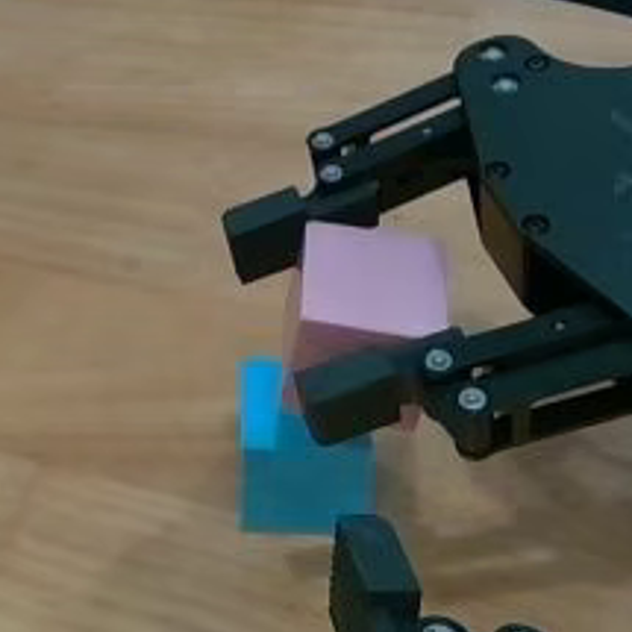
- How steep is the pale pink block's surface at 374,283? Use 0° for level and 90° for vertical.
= 4°.
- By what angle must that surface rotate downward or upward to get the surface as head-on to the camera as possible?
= Turn it downward by 48°.
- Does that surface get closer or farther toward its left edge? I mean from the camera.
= Closer.
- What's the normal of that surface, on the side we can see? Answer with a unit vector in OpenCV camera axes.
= x=0.10, y=-0.71, z=-0.69
